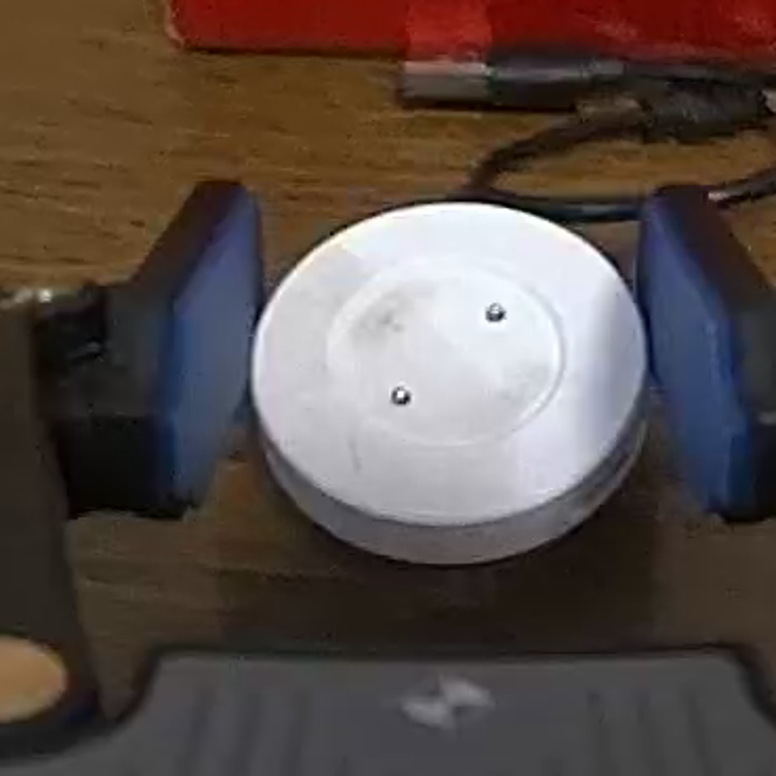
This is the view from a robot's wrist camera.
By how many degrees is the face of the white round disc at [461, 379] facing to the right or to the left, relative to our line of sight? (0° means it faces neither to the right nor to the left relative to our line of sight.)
Left by 1°

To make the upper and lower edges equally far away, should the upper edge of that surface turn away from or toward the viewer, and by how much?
Turn it toward the viewer by 30°

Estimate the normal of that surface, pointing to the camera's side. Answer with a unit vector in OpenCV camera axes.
(-0.06, -0.50, -0.86)

